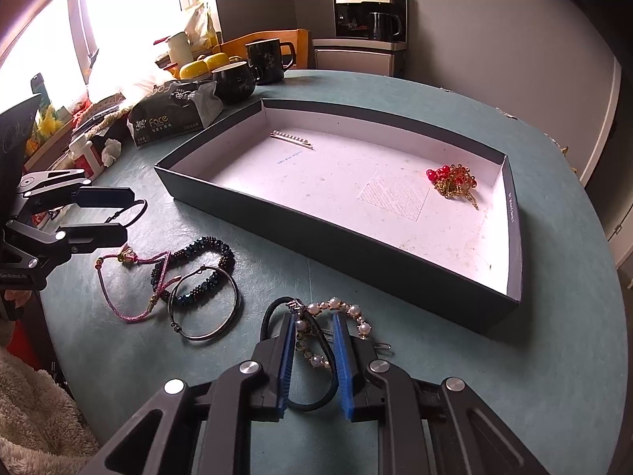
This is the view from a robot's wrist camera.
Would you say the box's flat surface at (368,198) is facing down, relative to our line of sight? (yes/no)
No

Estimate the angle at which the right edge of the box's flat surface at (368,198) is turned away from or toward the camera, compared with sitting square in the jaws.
5 deg toward

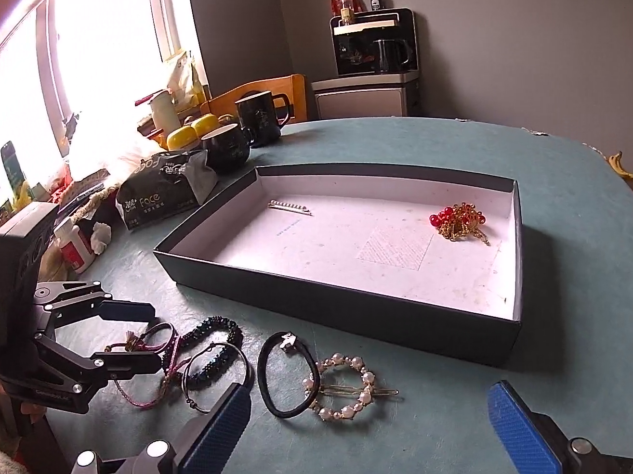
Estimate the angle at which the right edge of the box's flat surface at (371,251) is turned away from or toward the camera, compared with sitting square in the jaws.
7 deg toward

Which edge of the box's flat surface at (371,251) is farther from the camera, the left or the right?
Left

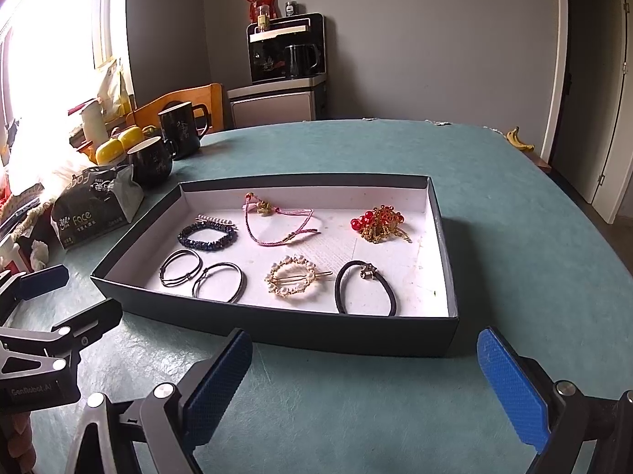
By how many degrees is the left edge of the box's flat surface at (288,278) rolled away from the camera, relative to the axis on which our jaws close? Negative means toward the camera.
2

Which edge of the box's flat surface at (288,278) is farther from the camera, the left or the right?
Left

